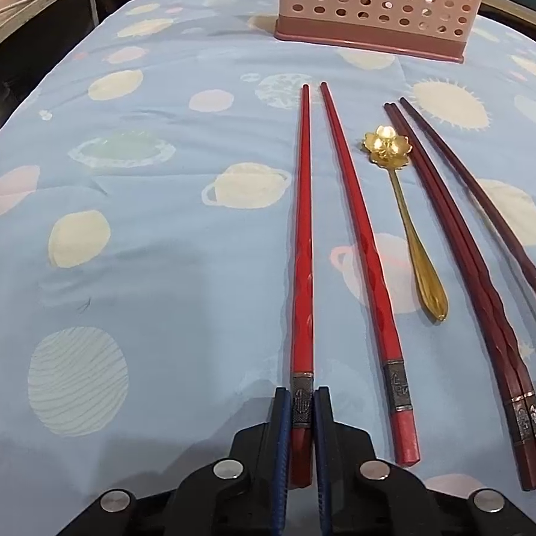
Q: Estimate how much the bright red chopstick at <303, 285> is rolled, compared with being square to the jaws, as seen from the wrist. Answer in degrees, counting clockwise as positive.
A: 1
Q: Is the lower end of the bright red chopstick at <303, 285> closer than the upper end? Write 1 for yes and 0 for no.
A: 1
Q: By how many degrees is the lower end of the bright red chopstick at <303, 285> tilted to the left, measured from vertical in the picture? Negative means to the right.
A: 1
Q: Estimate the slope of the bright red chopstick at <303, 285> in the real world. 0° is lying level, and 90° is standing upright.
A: 1 deg
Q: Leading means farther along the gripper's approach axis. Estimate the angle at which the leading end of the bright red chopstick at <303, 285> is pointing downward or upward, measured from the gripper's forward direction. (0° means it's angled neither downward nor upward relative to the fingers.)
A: Upward by 46 deg
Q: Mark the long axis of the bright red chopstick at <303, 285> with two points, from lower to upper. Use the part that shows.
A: <300, 487> and <305, 84>
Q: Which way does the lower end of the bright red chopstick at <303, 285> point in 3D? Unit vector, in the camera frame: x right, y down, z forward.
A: (-0.06, 0.83, -0.56)
